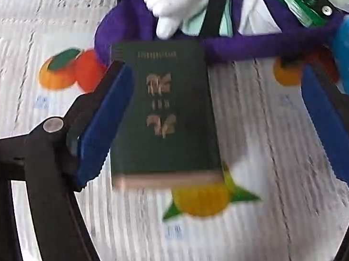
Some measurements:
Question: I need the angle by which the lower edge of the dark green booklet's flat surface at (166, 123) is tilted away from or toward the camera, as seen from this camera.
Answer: toward the camera by 13°

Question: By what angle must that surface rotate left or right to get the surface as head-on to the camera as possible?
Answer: 0°

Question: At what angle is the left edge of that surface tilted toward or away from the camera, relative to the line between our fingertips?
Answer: toward the camera by 8°

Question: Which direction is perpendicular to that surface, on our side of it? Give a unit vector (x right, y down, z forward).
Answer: (0.02, -0.20, -0.98)

